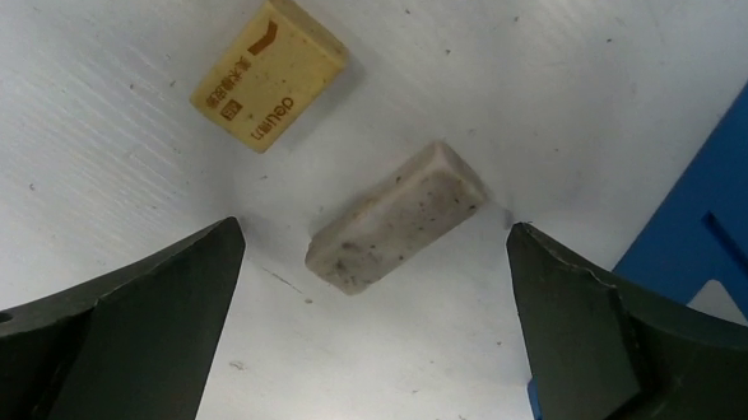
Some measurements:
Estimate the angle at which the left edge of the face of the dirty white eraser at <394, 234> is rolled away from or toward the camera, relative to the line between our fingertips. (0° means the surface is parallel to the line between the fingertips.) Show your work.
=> Normal (right, down, forward): x=-0.04, y=0.62, z=-0.78
Line between the fingertips: x=1.00, y=0.01, z=-0.04
Result: 0°
